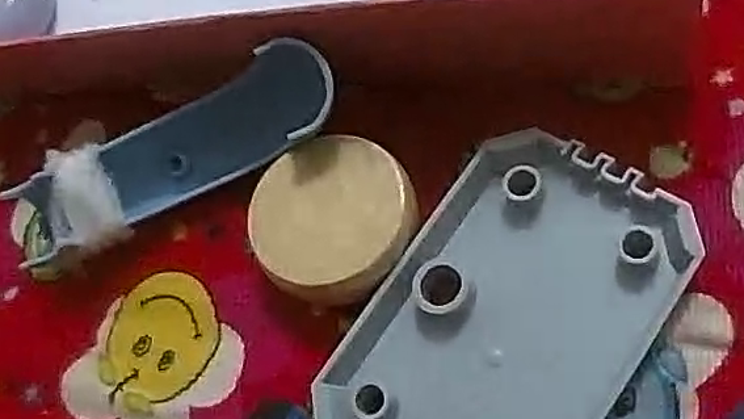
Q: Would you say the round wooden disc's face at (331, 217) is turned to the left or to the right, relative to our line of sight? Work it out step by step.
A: Normal (right, down, forward): x=-0.29, y=-0.42, z=-0.86
Result: Left
